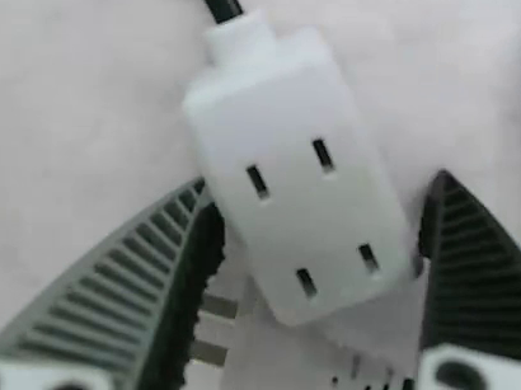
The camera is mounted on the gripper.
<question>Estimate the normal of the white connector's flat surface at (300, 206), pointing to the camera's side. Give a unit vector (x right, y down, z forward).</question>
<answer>(0.02, 0.46, -0.89)</answer>
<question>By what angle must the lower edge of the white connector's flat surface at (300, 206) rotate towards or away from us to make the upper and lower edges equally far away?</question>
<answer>Turn it towards us by 28 degrees</answer>
